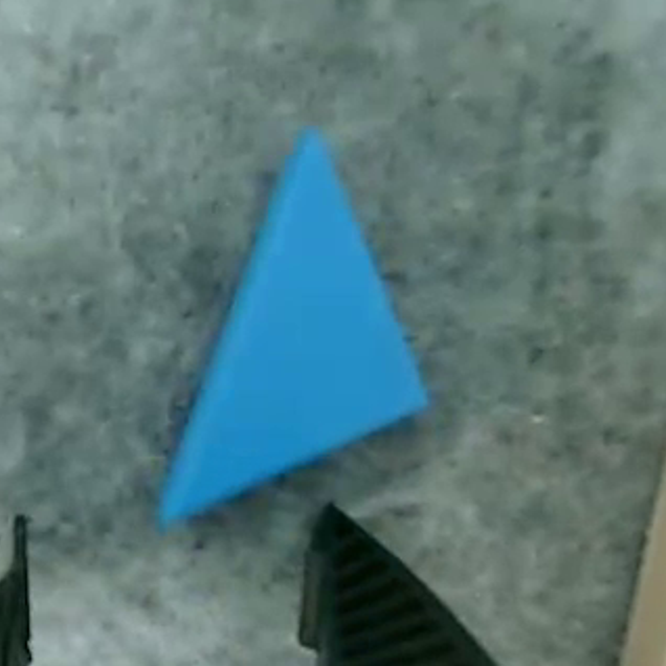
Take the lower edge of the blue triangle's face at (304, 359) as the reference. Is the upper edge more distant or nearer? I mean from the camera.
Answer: nearer
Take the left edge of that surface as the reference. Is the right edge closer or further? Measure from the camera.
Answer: further
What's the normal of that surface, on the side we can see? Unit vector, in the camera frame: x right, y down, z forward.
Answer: (0.21, 0.13, -0.97)
